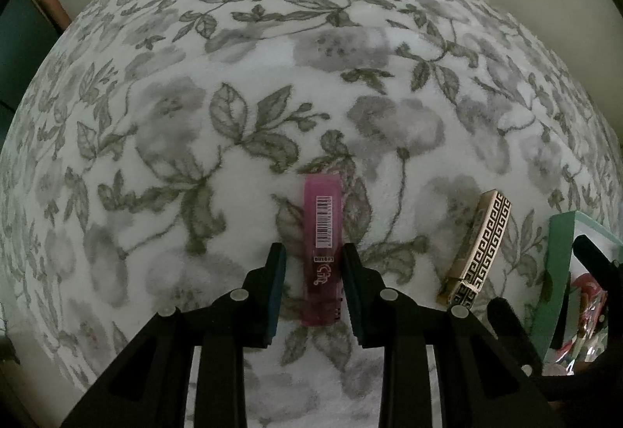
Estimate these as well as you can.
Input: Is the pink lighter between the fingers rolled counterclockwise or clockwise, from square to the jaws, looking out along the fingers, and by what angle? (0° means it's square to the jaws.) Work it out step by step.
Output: Ends: upper 320,173; lower 322,326
Axis, lower to upper (right, down, forward): x=-0.01, y=-1.00, z=0.07
Fingers: x=-0.01, y=-0.36, z=0.93
Result: 1° counterclockwise
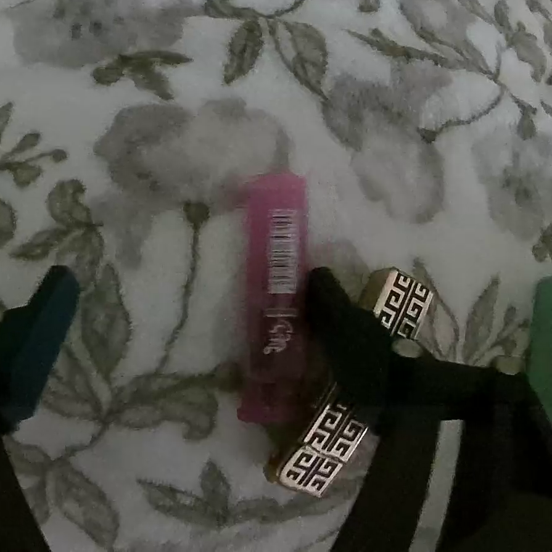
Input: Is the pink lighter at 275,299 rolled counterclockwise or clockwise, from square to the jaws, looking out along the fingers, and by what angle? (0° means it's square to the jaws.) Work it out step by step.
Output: Ends: upper 272,172; lower 271,424
Axis, lower to upper (right, down, forward): x=-0.02, y=-1.00, z=0.07
Fingers: x=-0.22, y=-0.51, z=0.83
Result: 2° clockwise
